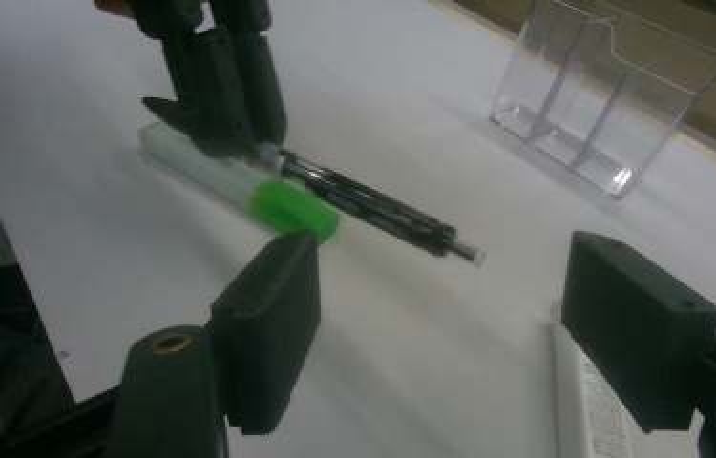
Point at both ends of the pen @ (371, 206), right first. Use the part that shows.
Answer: (481, 261) and (256, 148)
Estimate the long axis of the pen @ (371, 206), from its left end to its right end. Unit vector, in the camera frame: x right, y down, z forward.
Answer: [0.82, 0.44, -0.38]
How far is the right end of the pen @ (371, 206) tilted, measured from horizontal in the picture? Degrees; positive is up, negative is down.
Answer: -27
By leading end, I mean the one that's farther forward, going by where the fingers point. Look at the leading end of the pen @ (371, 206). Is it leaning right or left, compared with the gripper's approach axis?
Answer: left
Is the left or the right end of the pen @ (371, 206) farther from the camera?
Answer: the left end
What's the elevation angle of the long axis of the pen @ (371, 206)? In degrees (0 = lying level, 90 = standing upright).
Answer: 5°
